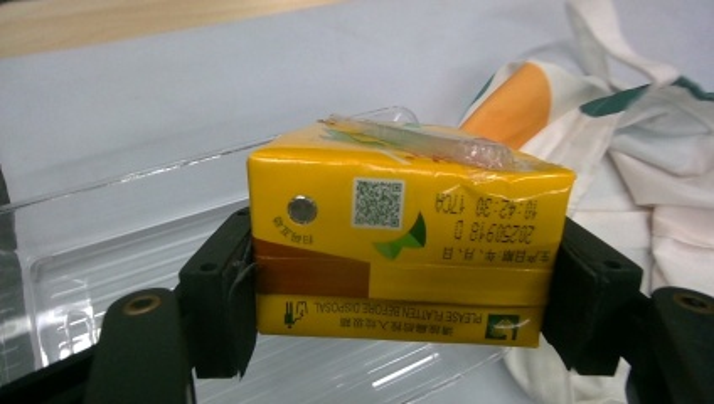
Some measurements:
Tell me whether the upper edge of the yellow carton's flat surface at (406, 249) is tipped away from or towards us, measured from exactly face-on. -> towards
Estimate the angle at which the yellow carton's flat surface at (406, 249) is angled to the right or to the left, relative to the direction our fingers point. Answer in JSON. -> {"direction": "left", "degrees": 2}
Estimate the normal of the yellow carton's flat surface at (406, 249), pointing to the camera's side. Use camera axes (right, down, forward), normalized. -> (-0.04, 0.29, -0.96)
